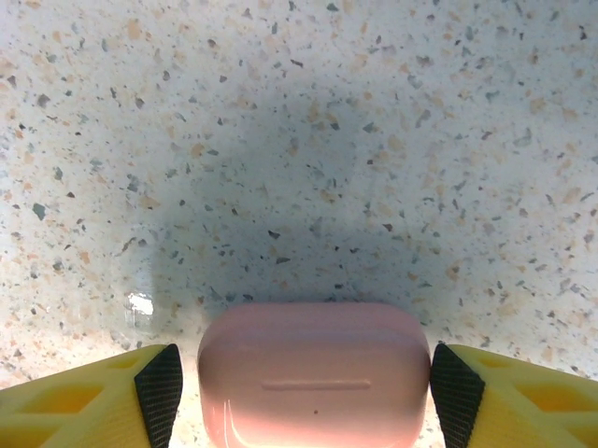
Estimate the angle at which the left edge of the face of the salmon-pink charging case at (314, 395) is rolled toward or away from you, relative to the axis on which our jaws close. toward by 1 degree
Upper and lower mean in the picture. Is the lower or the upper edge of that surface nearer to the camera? upper
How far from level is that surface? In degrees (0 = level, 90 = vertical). 3 degrees
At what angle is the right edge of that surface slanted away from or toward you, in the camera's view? away by 4 degrees
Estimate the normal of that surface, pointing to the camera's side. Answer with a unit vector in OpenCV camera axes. [0.01, 0.16, -0.99]
